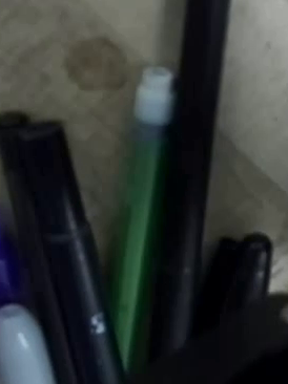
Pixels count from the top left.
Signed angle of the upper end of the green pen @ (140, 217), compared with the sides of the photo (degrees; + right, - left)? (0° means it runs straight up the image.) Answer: 6
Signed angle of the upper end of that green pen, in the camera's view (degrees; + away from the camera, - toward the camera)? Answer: -32
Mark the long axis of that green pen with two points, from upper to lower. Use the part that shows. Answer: (155, 66) and (124, 372)
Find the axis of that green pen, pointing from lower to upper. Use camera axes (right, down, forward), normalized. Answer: [0.09, -0.87, -0.48]
